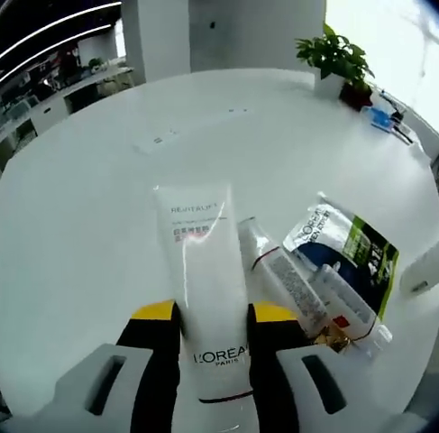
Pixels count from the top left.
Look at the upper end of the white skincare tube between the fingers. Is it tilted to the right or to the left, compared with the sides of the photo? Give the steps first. Ends: upper x=192, y=180; lower x=227, y=401
Result: To the left.
